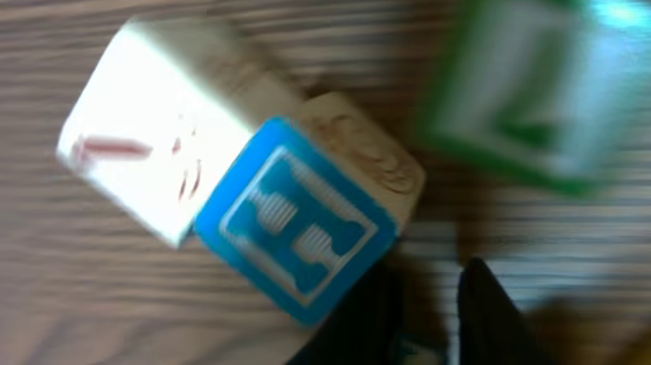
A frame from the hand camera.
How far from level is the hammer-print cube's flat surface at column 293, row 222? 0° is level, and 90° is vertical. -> 5°
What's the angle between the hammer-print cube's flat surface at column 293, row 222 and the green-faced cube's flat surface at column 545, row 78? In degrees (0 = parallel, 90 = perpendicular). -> 5°
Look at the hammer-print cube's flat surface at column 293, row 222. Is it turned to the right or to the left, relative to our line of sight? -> left
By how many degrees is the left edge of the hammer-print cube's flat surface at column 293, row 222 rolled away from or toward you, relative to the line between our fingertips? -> 6° away
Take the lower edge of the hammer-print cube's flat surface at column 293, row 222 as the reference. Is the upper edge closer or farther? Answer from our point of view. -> closer
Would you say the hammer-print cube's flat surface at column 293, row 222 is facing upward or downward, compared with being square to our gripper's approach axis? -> up
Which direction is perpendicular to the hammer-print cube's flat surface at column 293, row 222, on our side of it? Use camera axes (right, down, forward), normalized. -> (-0.31, 0.29, -0.90)
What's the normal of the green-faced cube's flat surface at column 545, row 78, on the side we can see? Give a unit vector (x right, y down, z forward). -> (-0.37, 0.33, -0.87)
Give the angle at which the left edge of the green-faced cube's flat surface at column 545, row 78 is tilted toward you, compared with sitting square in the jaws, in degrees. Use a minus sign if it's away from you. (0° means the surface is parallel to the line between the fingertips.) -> -10
